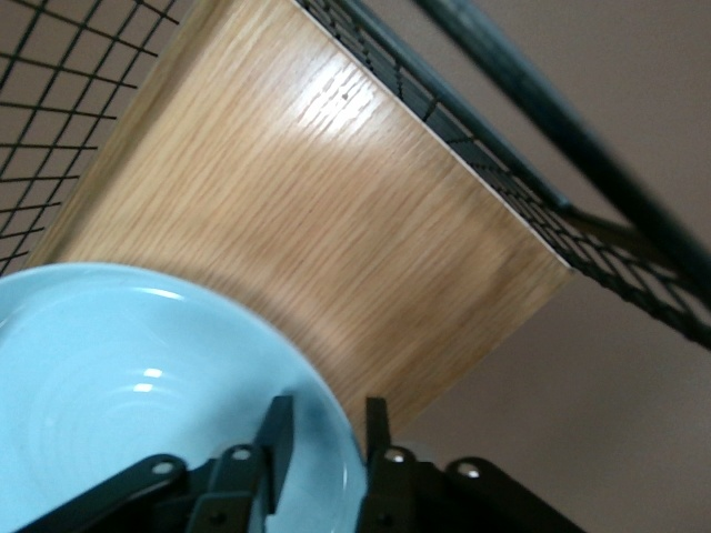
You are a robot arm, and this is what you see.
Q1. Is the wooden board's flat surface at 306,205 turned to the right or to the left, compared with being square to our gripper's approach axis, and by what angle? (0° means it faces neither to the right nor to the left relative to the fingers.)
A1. left by 6°

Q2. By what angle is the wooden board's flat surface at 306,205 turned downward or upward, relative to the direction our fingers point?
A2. down by 8°

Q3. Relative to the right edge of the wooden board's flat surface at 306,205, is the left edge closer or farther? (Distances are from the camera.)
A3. farther

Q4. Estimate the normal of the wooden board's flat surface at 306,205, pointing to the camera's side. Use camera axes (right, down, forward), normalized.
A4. [-0.10, 0.25, -0.96]

